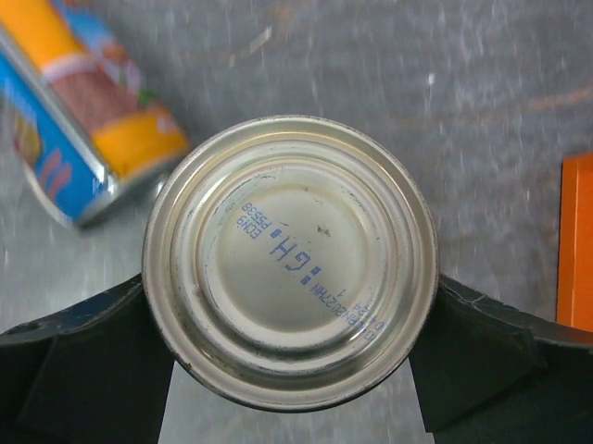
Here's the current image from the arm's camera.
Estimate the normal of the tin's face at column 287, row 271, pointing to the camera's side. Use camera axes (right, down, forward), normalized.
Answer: x=0.04, y=-0.16, z=-0.99
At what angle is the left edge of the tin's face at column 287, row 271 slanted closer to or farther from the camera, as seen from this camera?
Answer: 1 degree closer.
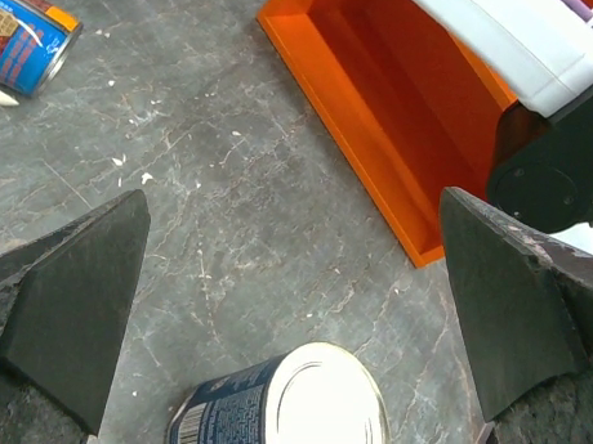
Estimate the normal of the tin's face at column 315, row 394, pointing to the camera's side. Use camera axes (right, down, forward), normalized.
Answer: x=0.61, y=-0.33, z=-0.72
